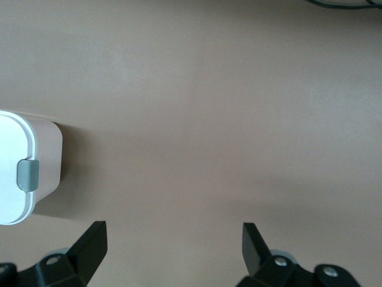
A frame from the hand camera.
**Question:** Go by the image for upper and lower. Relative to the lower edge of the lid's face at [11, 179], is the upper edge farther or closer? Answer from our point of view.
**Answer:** Closer

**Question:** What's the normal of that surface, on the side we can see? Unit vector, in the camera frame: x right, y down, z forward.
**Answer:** x=-0.02, y=0.15, z=-0.99

